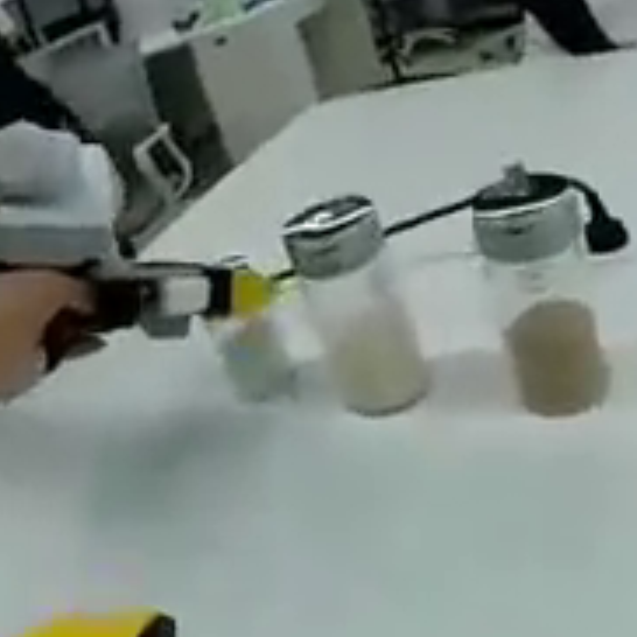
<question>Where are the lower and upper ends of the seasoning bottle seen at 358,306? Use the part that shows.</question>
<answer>390,412 and 327,200</answer>
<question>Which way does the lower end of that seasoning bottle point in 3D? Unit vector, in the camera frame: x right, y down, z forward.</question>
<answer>[0.28, 0.85, 0.45]</answer>
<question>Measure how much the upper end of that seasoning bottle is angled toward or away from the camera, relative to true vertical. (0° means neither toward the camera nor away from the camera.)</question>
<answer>1 degree away</answer>
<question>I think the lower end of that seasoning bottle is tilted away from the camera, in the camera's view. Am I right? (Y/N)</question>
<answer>Y</answer>
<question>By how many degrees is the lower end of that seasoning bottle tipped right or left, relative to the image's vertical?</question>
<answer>17 degrees right</answer>
